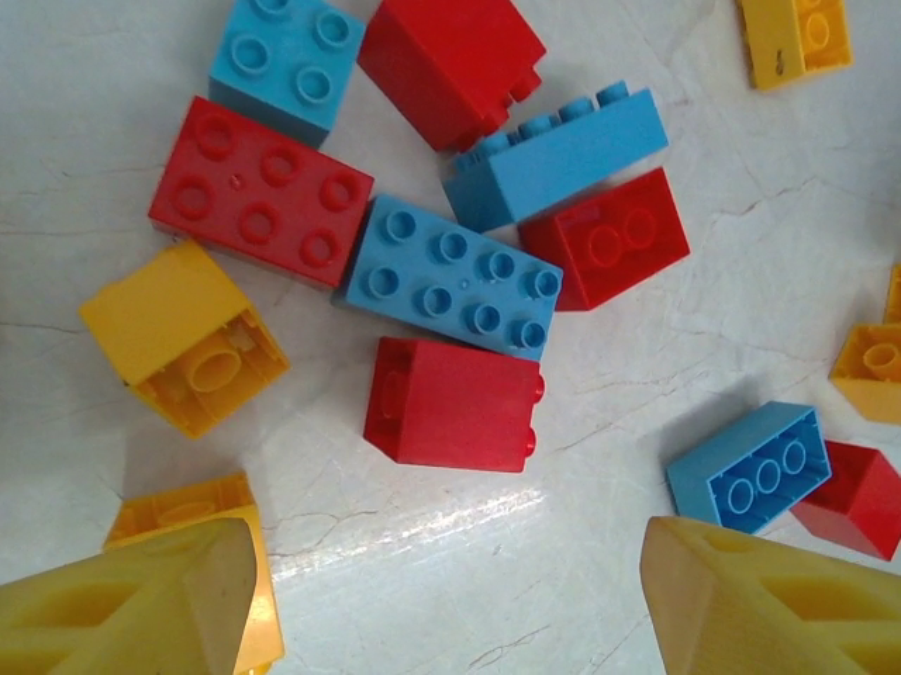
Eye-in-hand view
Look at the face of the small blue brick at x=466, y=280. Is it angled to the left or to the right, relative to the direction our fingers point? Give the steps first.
Normal (right, down, forward): x=0.41, y=0.01, z=-0.91
Fingers: x=-0.02, y=-0.44, z=0.90
Result: To the right.
